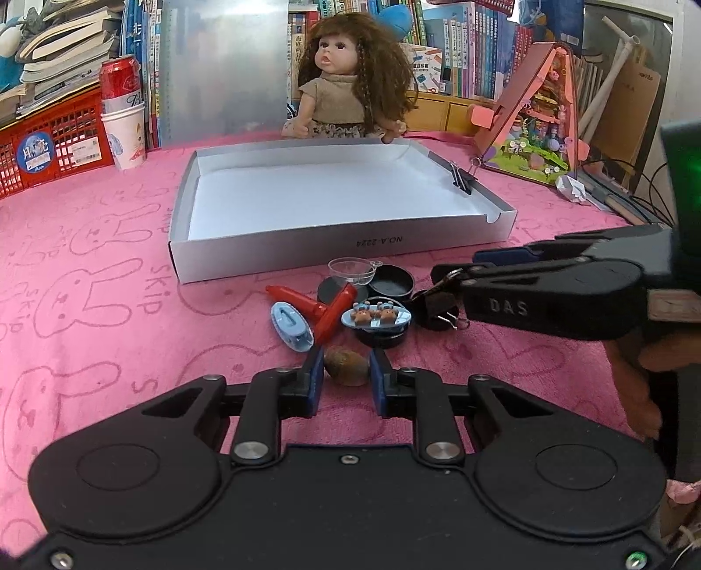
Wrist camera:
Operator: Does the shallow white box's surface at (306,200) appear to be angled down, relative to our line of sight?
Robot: no
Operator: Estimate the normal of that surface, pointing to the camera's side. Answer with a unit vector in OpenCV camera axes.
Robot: x=0.09, y=-0.75, z=-0.66
